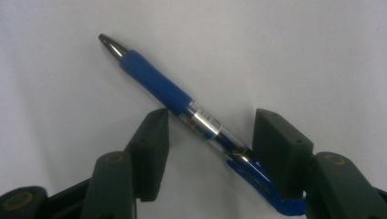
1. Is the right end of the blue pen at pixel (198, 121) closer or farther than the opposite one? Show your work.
Ends: right (301, 216); left (102, 32)
Axis, left to right (right, down, forward): (0.73, 0.68, 0.10)
Result: Farther
